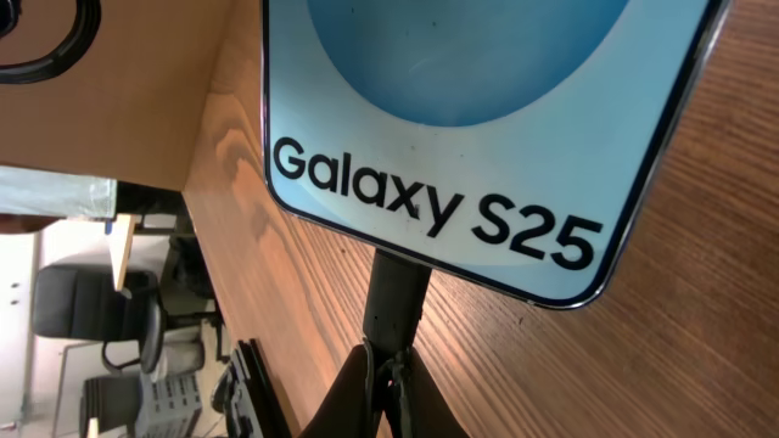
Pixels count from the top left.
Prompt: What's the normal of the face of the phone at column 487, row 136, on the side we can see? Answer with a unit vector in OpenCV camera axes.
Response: x=-0.46, y=0.29, z=-0.84

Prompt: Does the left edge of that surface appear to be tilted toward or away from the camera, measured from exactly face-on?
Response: away from the camera

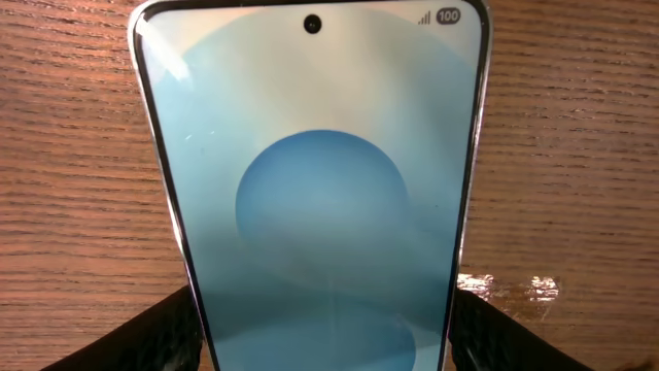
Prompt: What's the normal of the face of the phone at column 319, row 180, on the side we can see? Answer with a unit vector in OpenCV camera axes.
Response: x=0.07, y=0.32, z=-0.94

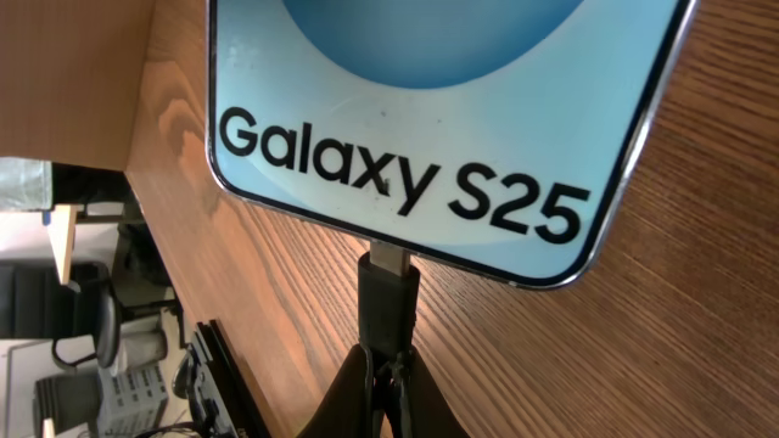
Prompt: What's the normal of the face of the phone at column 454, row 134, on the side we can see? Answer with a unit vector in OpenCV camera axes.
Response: x=-0.34, y=0.25, z=-0.91

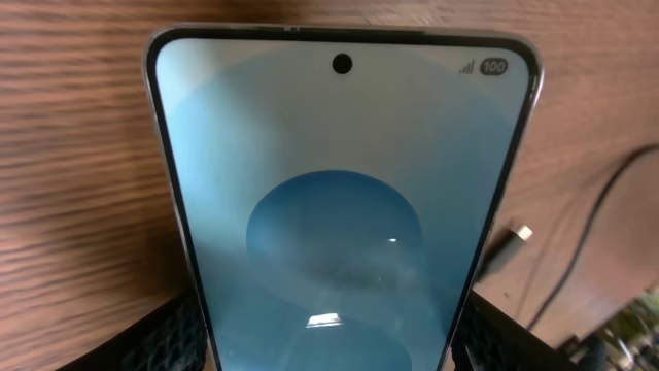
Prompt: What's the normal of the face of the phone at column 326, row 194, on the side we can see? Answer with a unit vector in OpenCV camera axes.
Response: x=0.03, y=0.49, z=-0.87

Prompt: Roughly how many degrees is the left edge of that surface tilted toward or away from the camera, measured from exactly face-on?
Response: toward the camera by 2°

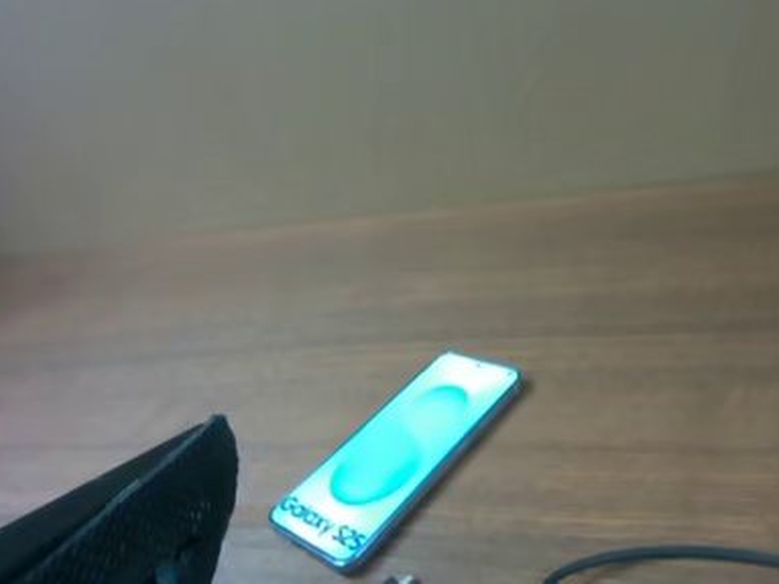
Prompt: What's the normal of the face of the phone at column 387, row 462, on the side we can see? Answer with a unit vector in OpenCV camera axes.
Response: x=-0.31, y=-0.84, z=-0.45

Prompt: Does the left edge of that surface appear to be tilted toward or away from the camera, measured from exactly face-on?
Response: away from the camera

